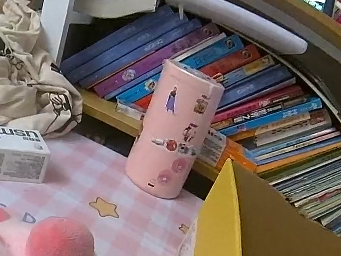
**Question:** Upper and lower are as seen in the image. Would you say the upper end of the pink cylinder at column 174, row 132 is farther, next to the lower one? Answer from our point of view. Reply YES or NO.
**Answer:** NO

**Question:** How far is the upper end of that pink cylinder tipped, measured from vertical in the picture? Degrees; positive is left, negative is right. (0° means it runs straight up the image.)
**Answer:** -21

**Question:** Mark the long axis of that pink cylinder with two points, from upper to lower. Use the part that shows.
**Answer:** column 196, row 70 and column 148, row 193

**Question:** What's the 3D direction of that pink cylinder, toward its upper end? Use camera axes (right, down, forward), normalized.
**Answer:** (0.38, -0.89, -0.25)

